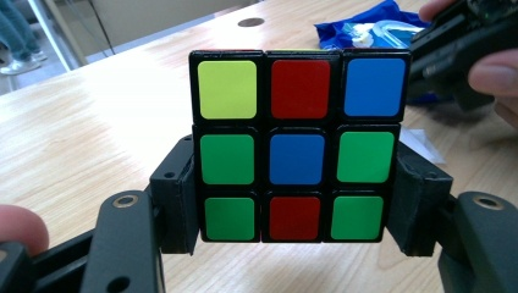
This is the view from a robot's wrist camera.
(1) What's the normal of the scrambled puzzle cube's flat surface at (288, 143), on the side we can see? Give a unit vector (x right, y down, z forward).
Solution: [-0.02, 0.25, -0.97]
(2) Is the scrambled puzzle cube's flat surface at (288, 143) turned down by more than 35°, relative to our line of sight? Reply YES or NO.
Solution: NO
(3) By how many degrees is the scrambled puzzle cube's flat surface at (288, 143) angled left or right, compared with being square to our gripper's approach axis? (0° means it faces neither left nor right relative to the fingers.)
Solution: 1° left
